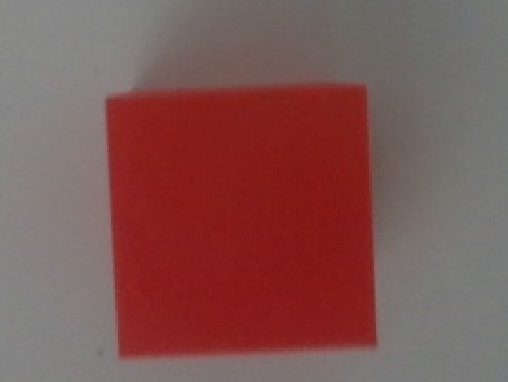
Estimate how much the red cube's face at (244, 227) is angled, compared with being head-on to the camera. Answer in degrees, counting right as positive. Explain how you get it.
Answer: Normal (right, down, forward): (0.00, 0.07, -1.00)
Result: 0
